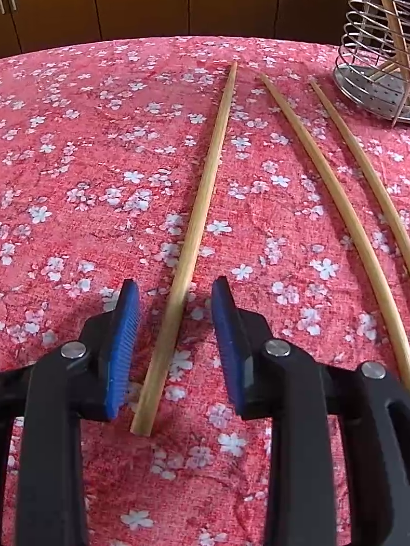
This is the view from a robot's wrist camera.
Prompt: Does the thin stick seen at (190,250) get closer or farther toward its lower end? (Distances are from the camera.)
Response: Closer

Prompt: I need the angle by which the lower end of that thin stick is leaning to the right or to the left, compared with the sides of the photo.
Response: Left by 14 degrees

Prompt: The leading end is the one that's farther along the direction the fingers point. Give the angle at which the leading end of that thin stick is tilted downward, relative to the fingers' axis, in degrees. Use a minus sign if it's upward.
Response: -37

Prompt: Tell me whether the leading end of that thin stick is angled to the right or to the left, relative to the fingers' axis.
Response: Right

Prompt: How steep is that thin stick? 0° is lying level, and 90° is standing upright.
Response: 0 degrees

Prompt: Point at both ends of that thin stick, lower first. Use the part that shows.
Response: (139,435) and (235,61)

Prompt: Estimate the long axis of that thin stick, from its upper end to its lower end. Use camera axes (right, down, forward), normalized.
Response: (-0.19, 0.87, -0.45)

